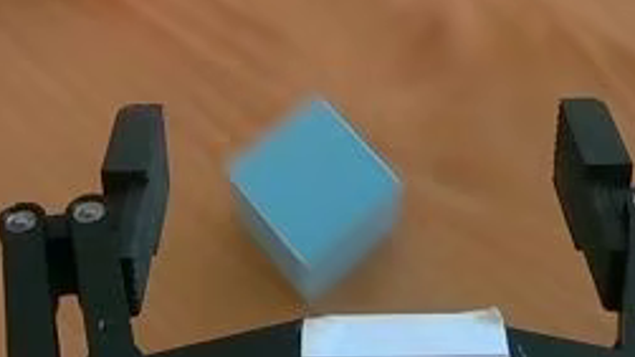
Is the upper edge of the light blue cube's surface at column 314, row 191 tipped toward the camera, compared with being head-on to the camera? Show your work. Normal (right, down, forward): x=-0.01, y=-0.37, z=-0.93
Result: Nope
